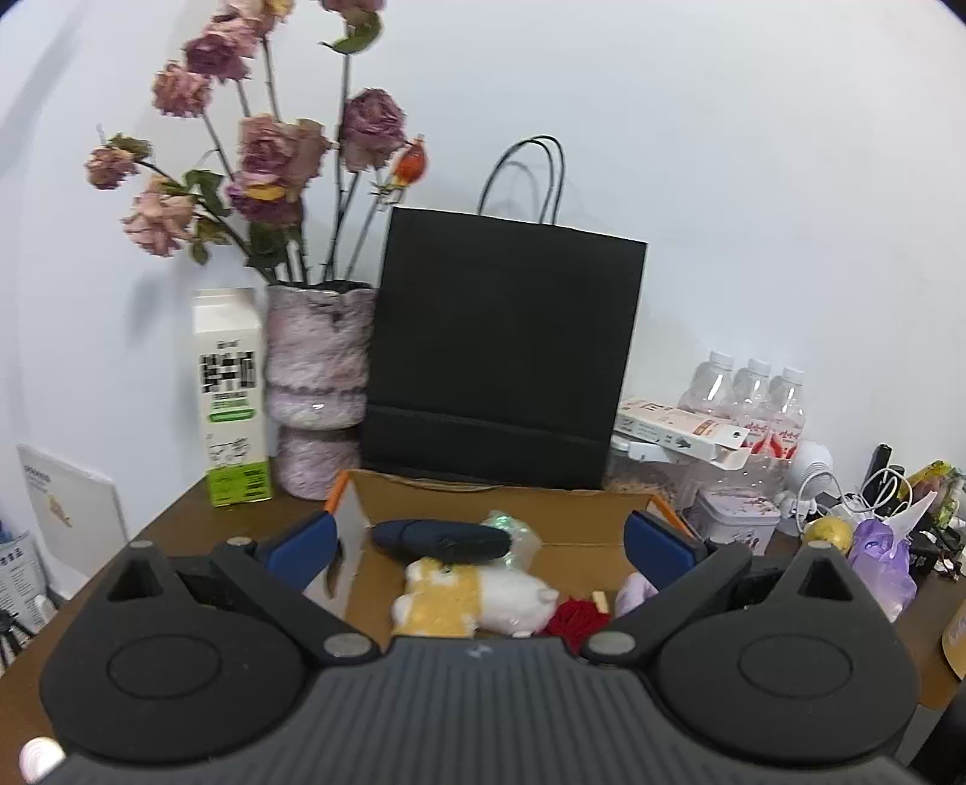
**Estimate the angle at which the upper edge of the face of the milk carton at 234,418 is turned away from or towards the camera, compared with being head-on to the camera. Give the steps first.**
Normal (right, down, forward): (0.56, 0.29, -0.78)
Result: 20° towards the camera.

